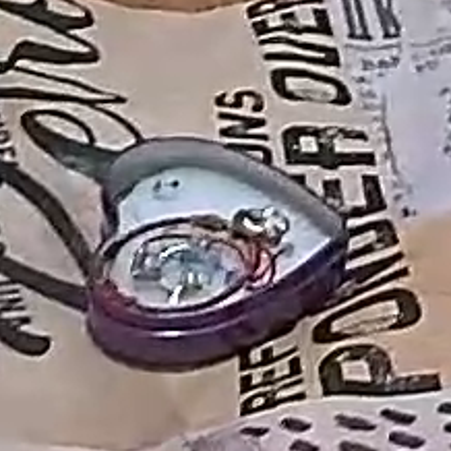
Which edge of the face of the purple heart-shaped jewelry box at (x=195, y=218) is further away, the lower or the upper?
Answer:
upper
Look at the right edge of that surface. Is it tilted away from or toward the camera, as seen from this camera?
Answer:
toward
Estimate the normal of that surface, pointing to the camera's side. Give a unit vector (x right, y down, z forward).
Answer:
x=-0.18, y=-0.69, z=-0.71
